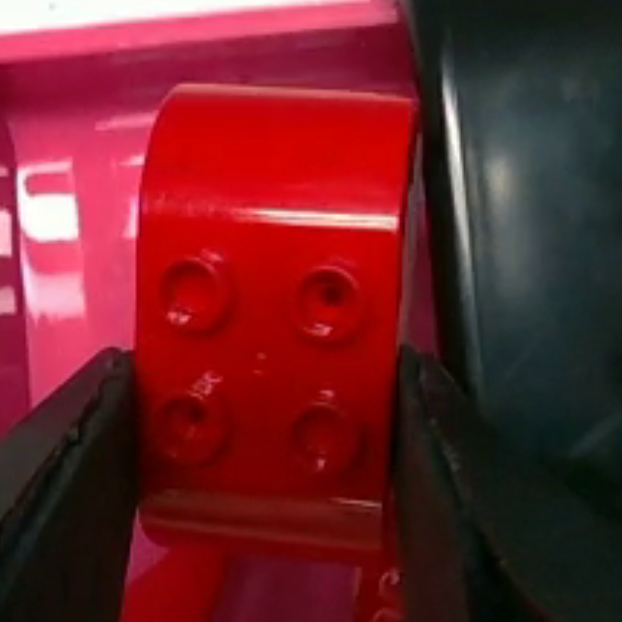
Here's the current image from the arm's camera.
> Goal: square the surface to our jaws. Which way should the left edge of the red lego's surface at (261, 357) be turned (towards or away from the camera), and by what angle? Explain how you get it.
Normal (right, down, forward): [-0.08, 0.10, -0.99]
Line between the fingertips: [1.00, 0.01, 0.00]
Result: Turn it towards the camera by 4°
